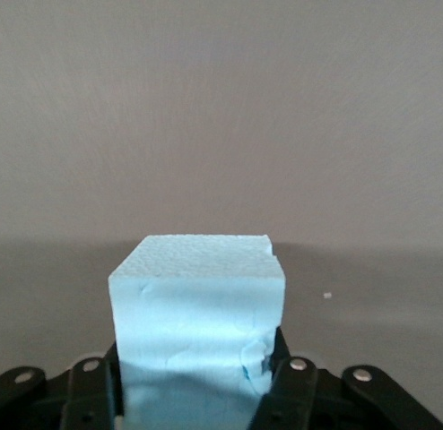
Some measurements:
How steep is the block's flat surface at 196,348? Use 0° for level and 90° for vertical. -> 11 degrees.
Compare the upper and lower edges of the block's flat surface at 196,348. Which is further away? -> The lower edge.
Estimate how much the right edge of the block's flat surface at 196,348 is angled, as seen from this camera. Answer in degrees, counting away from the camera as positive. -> 0
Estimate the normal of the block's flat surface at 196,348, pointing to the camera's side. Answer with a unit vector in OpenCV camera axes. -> x=0.05, y=0.28, z=-0.96
